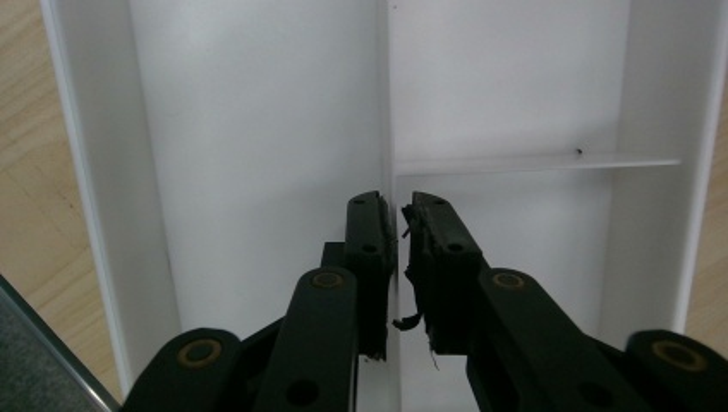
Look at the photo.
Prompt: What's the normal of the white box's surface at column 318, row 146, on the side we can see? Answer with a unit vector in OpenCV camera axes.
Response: (0.01, 0.22, -0.98)

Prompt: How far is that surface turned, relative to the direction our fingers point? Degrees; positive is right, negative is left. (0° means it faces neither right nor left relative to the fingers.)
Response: 0

